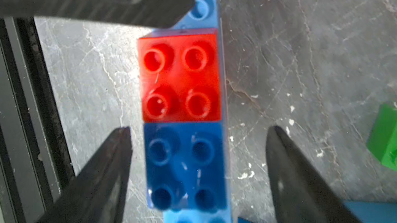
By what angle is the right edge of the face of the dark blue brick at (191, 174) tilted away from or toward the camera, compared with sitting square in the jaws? 5° toward the camera
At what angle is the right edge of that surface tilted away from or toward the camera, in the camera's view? 8° toward the camera
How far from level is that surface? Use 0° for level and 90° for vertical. 2°
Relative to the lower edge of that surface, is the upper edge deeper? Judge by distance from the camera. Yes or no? no
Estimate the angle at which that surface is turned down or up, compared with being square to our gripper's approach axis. 28° up
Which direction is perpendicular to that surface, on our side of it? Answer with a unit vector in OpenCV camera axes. (-0.09, 0.37, -0.92)
